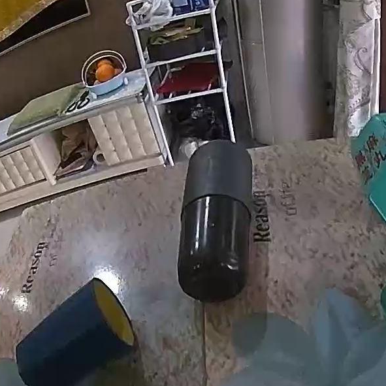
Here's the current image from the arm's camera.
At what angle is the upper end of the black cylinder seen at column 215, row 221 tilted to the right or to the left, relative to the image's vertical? 3° right
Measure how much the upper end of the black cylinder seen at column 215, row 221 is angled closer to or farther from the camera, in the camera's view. 38° farther
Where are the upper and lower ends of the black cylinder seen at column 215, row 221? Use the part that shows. column 221, row 140 and column 212, row 302
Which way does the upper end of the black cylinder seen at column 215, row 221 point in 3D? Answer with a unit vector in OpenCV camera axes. [0.07, -0.76, 0.64]
